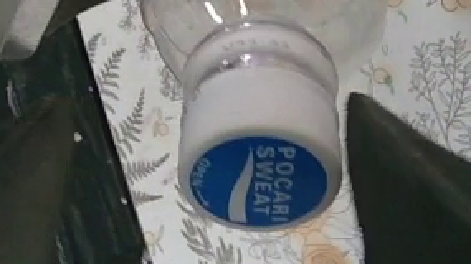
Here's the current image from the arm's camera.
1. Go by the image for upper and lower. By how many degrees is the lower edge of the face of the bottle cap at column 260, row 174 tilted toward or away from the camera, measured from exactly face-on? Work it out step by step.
Normal (right, down, forward): [-0.10, 0.63, -0.77]
Result: away by 43°
